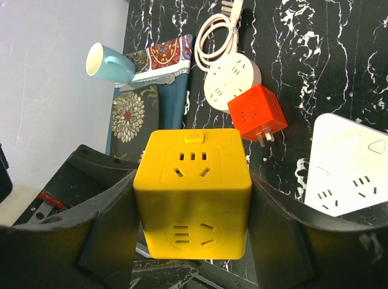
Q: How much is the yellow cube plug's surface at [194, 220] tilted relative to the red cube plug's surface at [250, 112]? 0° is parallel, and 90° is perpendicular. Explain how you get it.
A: Normal (right, down, forward): (-0.03, 0.51, -0.86)
Other normal: (-0.66, -0.11, -0.74)
Result: 53 degrees.
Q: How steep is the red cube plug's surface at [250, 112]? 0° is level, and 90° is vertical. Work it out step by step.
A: Normal (right, down, forward): (-0.66, -0.11, -0.74)
Up: (-0.65, -0.12, -0.75)
Result: 1 degree.
